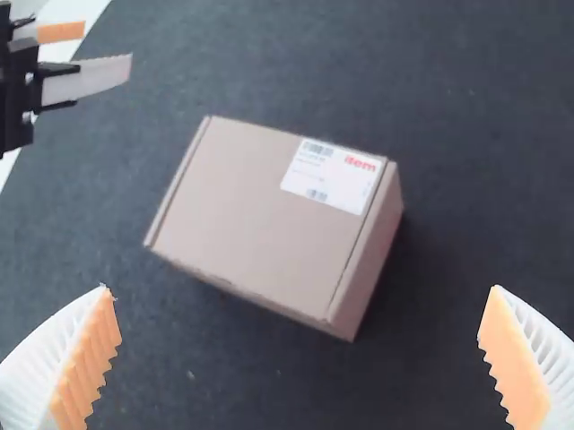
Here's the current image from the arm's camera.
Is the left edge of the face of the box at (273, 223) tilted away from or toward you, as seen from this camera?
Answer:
Away from me
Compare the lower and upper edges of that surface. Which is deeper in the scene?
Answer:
The upper edge
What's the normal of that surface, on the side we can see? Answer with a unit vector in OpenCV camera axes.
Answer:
(-0.30, -0.35, -0.89)
